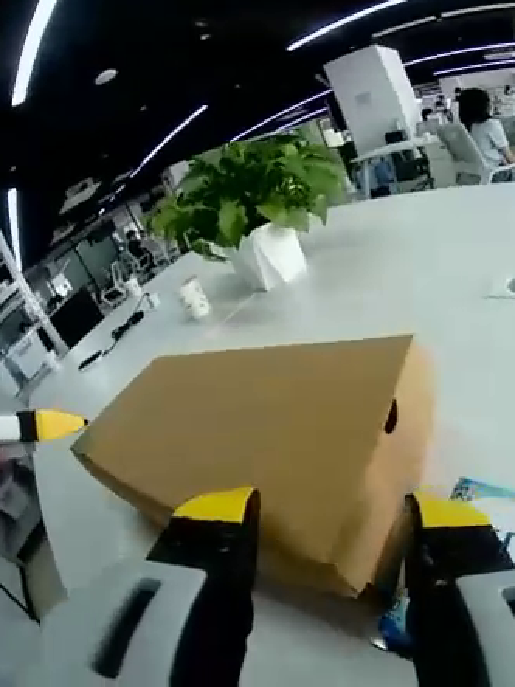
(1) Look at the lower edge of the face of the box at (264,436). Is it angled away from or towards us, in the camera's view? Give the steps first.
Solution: Normal (right, down, forward): (-0.44, -0.80, -0.40)
Result: Towards
